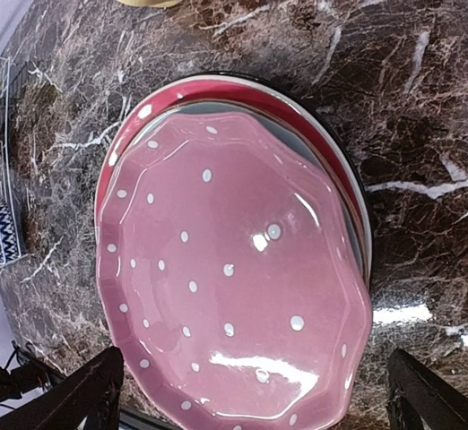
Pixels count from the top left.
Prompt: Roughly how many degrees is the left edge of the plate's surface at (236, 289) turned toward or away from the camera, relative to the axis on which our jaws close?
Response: away from the camera by 34 degrees

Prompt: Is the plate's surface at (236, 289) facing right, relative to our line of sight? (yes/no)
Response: no

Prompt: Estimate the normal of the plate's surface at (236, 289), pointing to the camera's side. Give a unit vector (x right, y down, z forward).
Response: (-0.62, 0.07, -0.78)

